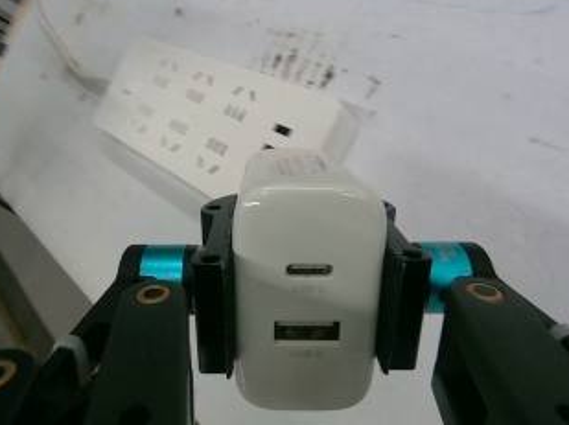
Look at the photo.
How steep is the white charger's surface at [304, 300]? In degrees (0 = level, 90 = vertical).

42°

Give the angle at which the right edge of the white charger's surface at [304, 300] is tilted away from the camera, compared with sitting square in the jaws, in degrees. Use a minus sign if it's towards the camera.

-2

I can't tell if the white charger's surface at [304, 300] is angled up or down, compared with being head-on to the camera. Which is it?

down

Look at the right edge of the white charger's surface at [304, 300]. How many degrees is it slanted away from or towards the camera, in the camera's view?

6° away

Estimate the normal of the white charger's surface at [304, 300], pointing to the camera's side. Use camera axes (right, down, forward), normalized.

(0.05, 0.30, -0.95)

